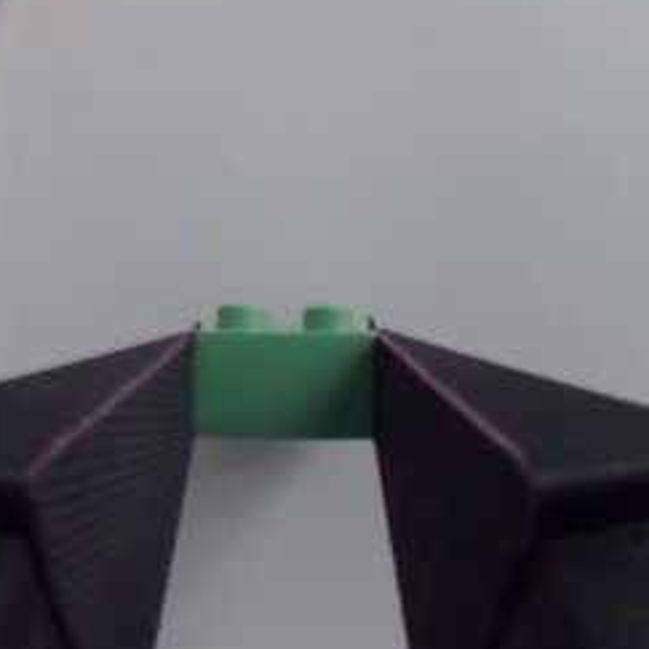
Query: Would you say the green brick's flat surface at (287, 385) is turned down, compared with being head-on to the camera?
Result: Yes.
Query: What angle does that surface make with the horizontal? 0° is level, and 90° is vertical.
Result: 7°.
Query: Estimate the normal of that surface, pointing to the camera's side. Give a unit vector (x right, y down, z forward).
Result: (0.04, 0.15, -0.99)
